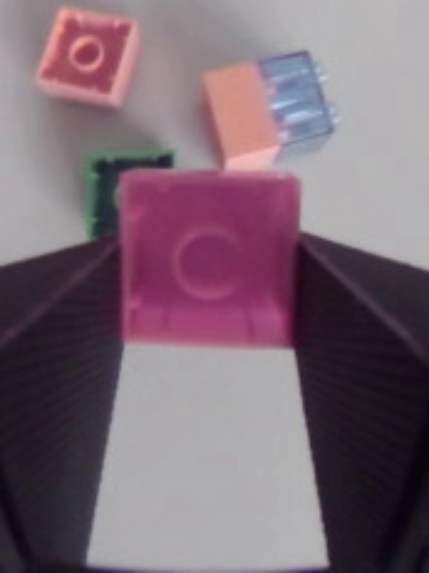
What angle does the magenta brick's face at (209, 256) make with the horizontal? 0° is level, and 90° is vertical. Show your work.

Normal (right, down, forward): x=-0.01, y=0.23, z=-0.97
Up: x=-0.02, y=0.04, z=-1.00
Result: 11°

